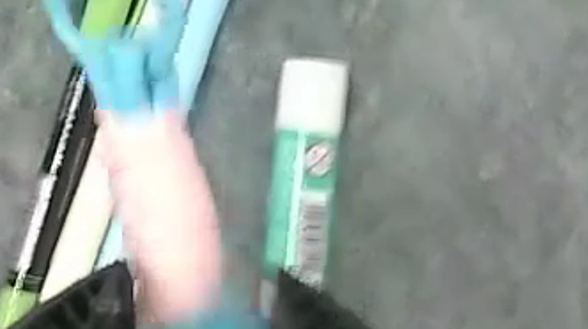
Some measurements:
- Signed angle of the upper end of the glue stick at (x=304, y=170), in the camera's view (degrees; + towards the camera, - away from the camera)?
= -2
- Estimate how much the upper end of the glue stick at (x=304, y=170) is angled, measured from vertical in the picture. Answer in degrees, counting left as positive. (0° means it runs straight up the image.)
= -5
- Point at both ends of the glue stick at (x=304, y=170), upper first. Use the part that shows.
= (x=315, y=58) and (x=294, y=283)
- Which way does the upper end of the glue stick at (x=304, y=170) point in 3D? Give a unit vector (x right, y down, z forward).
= (0.09, -0.99, 0.05)
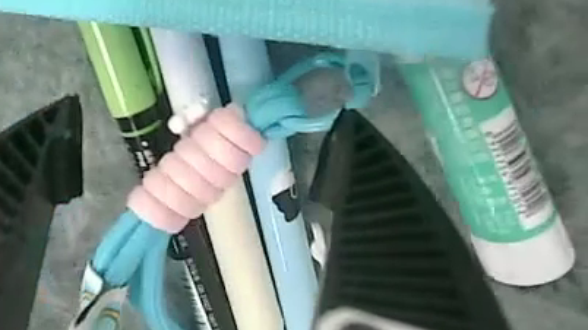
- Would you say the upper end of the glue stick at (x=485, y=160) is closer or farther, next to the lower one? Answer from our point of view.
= closer
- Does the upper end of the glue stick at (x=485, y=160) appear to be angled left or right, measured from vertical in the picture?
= left
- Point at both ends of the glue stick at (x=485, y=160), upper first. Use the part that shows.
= (x=441, y=48) and (x=533, y=286)
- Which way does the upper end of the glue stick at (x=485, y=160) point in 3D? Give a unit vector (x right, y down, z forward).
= (-0.32, -0.92, -0.23)
